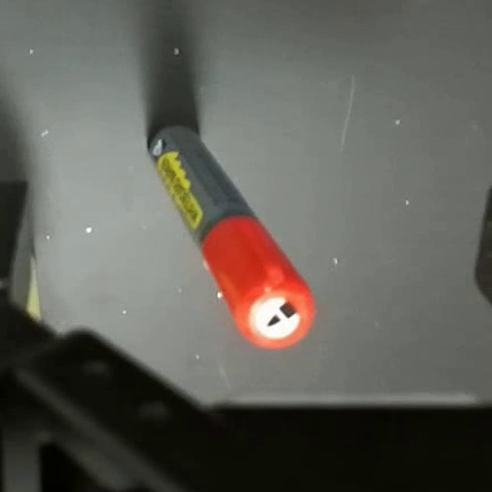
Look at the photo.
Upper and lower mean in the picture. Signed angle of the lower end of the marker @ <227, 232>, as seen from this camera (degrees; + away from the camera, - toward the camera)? -64
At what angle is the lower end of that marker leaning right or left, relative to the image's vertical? 31° right
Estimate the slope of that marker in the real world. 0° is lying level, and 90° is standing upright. 87°
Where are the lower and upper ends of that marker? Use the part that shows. <294, 343> and <164, 127>
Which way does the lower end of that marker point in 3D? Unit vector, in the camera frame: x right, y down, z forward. x=0.26, y=0.42, z=-0.87
